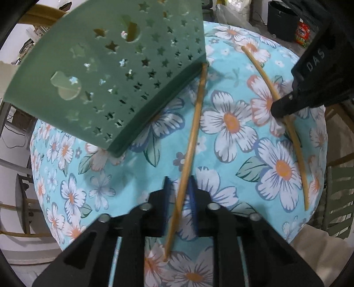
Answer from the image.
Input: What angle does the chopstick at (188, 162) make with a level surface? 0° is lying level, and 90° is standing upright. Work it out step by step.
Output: Ends: lower (165, 259); upper (205, 63)
Axis, upper to lower (right, down, forward): (-0.21, 0.93, -0.29)
Up: (-0.23, -0.33, -0.92)
Result: 1 degree
